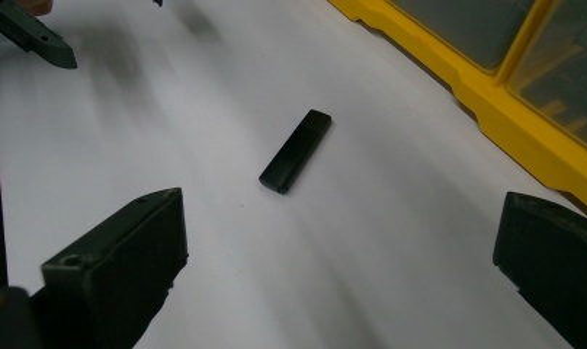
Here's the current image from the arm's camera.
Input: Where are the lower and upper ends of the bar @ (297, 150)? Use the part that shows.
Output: (270, 189) and (324, 112)
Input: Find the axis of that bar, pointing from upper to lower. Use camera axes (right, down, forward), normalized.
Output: [-0.52, 0.76, -0.39]
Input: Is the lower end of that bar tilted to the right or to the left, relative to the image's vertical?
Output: Left
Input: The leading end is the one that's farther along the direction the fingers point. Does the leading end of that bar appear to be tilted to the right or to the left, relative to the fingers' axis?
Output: Right
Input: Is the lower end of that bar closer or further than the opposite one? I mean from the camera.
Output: Closer
